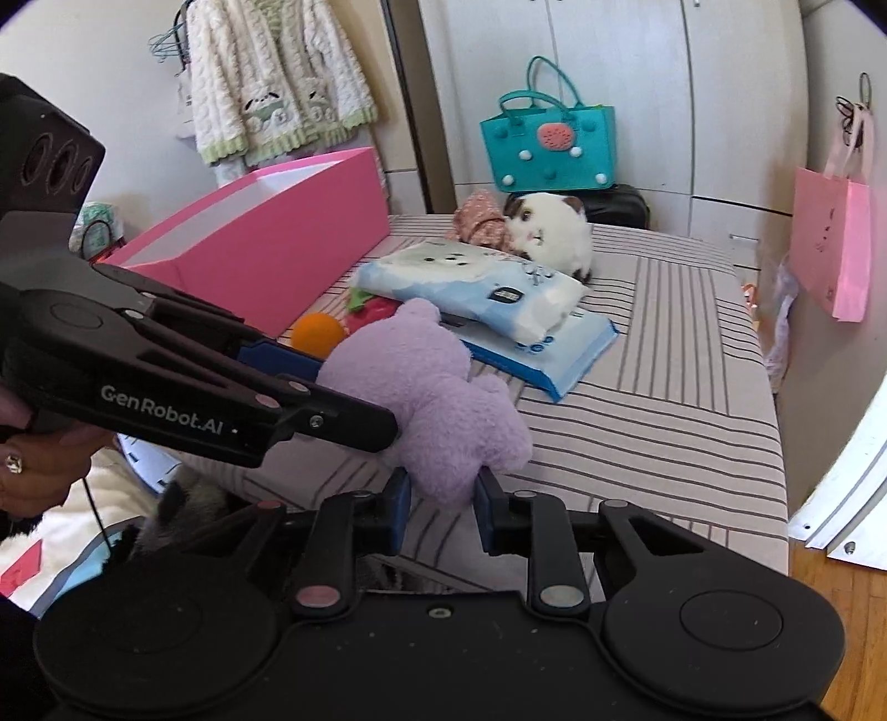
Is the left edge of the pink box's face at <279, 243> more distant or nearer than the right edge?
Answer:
Nearer.
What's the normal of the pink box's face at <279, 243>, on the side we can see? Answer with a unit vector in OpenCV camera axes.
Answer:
x=0.92, y=0.14, z=-0.38
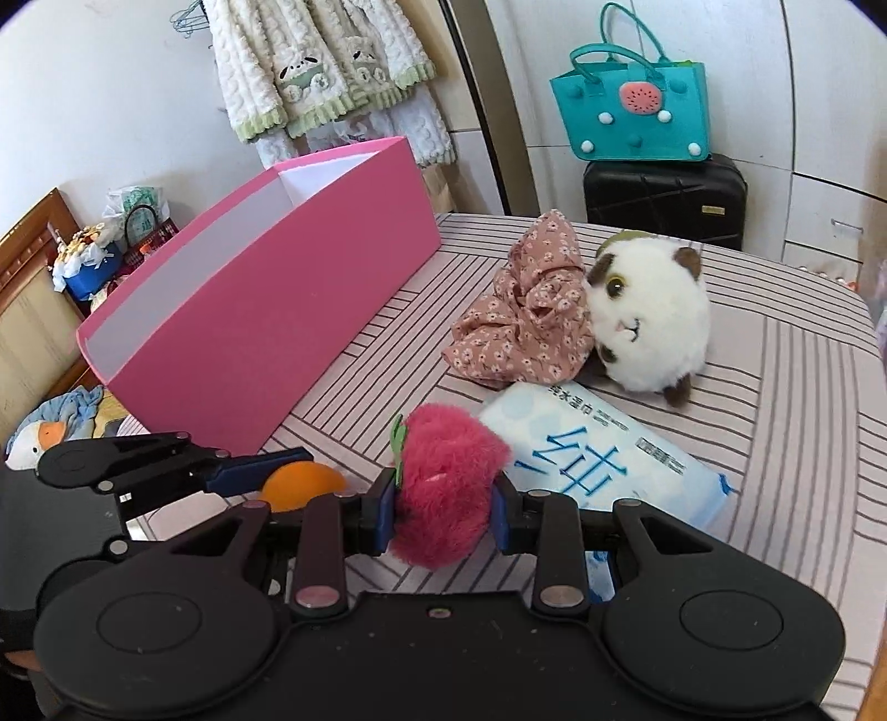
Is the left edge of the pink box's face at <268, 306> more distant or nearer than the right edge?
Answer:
Nearer.
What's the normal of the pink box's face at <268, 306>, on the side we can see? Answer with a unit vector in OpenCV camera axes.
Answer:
x=0.82, y=0.22, z=-0.52
